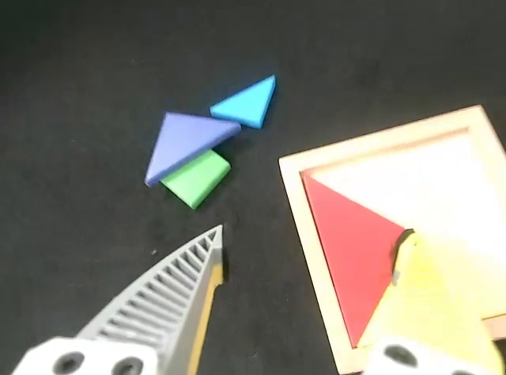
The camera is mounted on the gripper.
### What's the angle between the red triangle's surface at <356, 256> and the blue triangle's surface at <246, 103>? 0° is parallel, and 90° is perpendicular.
1°

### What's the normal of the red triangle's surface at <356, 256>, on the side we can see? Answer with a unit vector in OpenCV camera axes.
x=-0.12, y=-0.27, z=-0.96

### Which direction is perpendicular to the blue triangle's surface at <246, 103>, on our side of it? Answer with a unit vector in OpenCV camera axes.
x=-0.10, y=-0.28, z=-0.96

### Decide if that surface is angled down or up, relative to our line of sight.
Up

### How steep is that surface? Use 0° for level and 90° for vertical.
1°

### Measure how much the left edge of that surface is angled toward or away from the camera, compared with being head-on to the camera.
8° away

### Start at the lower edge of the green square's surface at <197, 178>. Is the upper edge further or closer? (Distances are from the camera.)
Further

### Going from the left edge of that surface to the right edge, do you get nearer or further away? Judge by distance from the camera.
Nearer

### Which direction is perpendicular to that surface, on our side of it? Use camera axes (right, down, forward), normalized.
x=-0.10, y=-0.26, z=-0.96

